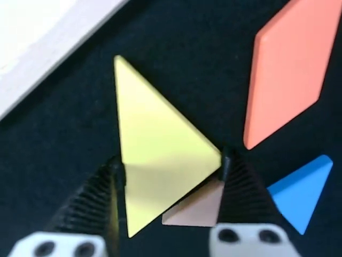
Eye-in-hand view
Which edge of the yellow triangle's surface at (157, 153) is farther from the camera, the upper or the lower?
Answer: the lower edge
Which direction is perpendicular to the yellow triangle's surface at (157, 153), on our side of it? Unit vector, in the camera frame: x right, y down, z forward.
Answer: (0.03, 0.43, -0.90)
